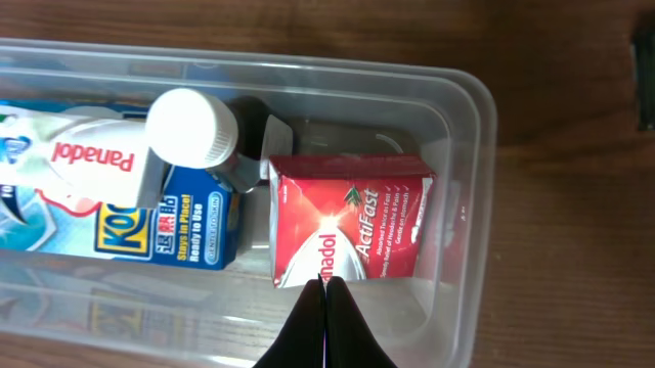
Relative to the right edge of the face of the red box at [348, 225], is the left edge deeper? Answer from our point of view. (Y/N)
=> N
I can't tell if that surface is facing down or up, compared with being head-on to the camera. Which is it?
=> Down
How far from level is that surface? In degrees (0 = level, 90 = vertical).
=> 15 deg
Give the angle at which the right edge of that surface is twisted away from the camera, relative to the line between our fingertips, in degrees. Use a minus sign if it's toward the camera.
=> 6
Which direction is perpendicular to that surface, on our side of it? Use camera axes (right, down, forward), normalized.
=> [0.10, 0.19, -0.98]
